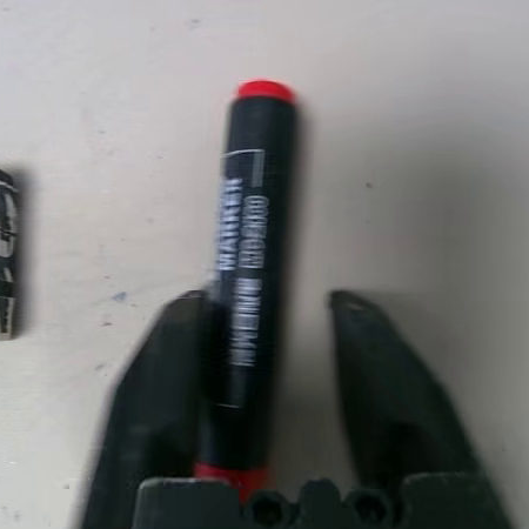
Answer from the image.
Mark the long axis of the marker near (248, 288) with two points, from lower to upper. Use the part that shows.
(233, 498) and (262, 80)
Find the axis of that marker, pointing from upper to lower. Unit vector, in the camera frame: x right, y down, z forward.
(-0.06, 0.98, -0.20)
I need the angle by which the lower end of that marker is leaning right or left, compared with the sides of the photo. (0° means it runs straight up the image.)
4 degrees left.
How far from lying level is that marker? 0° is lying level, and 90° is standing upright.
4 degrees.
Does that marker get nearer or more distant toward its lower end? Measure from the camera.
Nearer.
